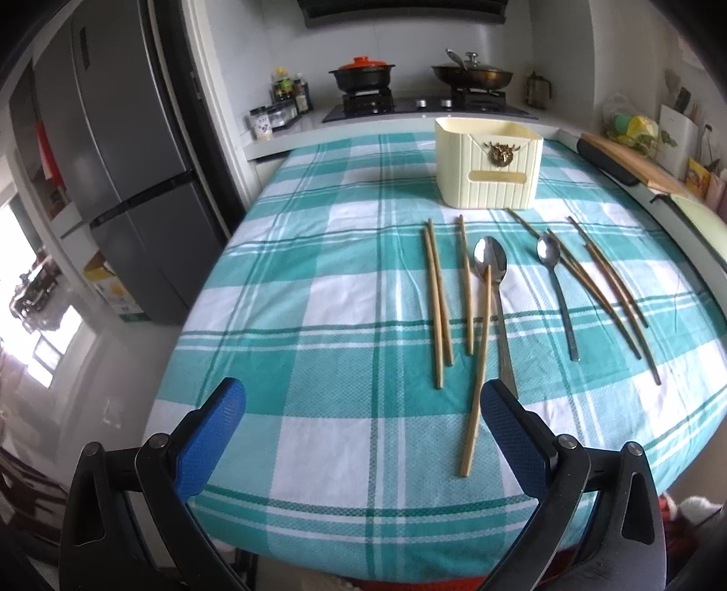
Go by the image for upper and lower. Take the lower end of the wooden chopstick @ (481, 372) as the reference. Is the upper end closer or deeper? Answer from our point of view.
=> Deeper.
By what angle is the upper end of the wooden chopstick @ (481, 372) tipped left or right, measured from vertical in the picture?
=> Right by 7°.
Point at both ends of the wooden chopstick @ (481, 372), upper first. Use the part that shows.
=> (488, 265) and (462, 476)
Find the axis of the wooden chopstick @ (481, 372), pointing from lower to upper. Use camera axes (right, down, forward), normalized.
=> [0.33, -0.71, 0.62]
